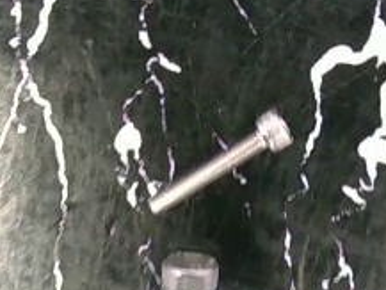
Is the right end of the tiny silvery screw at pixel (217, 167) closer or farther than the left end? closer
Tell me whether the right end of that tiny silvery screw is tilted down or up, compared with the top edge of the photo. up
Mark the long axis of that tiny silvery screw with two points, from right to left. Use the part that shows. (286, 125) and (150, 208)
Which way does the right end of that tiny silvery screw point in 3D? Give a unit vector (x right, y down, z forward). (0.83, -0.51, -0.21)
